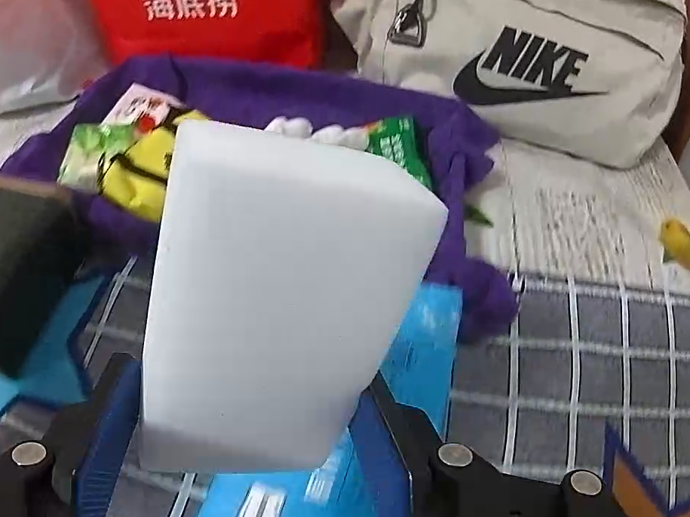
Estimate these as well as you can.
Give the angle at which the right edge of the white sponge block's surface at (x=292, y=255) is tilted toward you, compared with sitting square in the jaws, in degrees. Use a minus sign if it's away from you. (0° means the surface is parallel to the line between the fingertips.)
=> -3
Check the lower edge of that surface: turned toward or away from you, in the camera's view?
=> away from me
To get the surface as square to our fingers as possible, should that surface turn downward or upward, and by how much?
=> turn it upward by 1°
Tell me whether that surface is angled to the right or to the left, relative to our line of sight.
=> to the right
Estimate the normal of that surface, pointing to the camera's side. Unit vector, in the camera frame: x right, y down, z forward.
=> [0.26, 0.30, -0.92]
